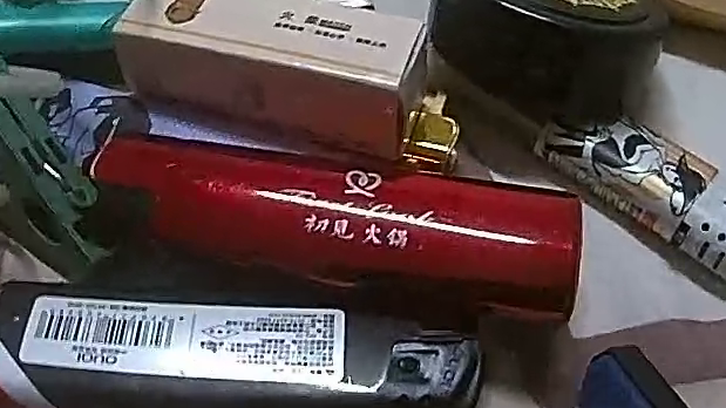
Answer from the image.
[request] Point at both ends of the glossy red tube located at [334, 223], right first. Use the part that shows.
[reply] [580, 267] and [89, 173]
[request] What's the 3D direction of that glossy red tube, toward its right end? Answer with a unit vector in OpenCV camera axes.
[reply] [0.98, 0.18, -0.12]
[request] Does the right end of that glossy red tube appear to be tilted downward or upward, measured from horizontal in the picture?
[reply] Down
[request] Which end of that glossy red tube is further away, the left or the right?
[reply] Left
